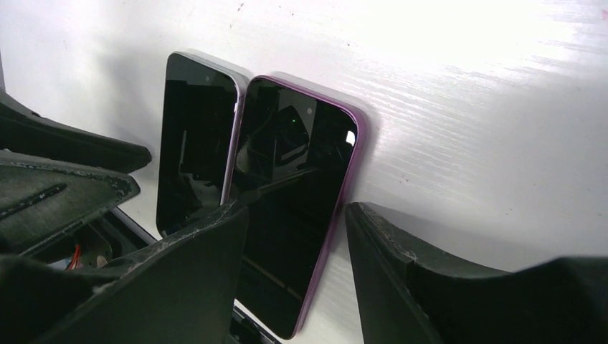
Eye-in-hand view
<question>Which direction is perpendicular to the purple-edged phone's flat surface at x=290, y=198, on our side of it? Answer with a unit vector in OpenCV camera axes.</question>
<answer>(-0.57, 0.19, -0.80)</answer>
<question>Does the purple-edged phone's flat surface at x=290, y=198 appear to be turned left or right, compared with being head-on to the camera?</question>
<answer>left</answer>
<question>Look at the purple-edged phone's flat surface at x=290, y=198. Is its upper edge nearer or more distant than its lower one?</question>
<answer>nearer</answer>
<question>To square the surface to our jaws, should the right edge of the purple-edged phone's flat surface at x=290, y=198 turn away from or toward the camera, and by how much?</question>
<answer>turn it 35° away from the camera</answer>
